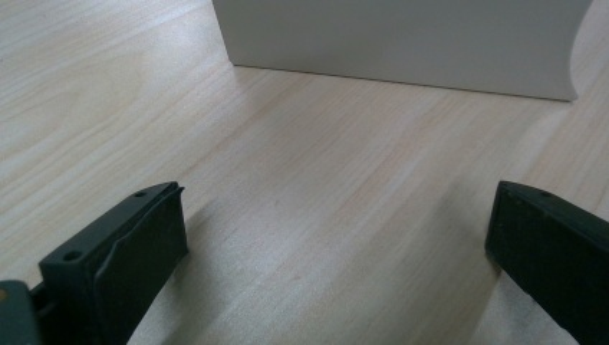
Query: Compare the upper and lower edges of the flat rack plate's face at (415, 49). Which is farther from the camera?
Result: lower
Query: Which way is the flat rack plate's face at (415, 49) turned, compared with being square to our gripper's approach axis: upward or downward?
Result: down
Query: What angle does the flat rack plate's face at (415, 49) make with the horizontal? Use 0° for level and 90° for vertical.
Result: 84°
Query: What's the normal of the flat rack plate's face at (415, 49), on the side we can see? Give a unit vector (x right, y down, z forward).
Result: [-0.15, 0.83, -0.53]
